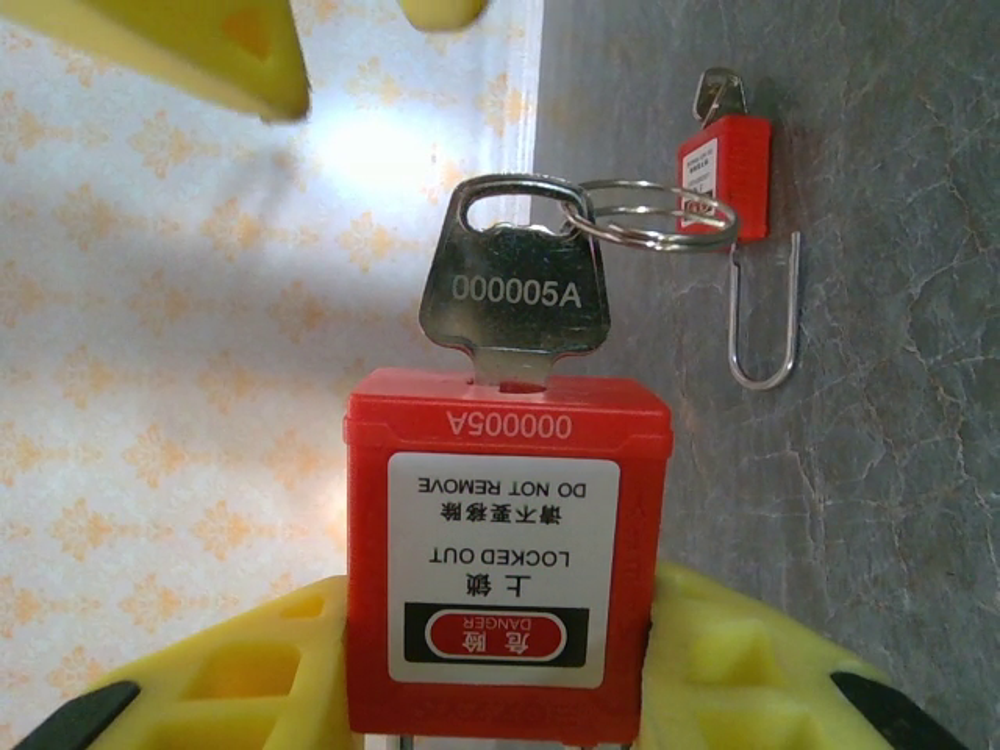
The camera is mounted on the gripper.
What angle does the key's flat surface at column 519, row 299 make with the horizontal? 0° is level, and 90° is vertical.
75 degrees
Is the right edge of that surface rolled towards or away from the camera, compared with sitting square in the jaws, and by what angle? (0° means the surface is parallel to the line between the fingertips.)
towards the camera by 2 degrees
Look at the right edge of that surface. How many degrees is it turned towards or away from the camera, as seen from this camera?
towards the camera by 1 degree
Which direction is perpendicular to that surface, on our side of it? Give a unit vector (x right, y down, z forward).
[-0.06, -0.04, -1.00]
